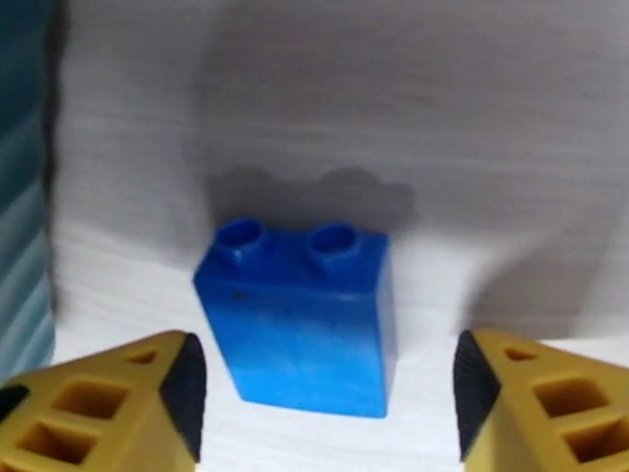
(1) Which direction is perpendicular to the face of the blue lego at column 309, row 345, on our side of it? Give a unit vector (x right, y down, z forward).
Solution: x=-0.21, y=0.63, z=-0.75
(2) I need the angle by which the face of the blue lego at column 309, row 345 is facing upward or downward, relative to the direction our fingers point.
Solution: Up by 2 degrees.
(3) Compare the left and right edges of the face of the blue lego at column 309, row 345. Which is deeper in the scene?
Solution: Left.
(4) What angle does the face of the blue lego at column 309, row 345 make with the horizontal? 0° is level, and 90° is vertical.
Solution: 2 degrees.
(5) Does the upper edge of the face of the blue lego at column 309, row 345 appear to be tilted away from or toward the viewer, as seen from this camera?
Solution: Toward.
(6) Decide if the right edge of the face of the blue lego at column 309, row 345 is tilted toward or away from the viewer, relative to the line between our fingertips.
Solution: Toward.
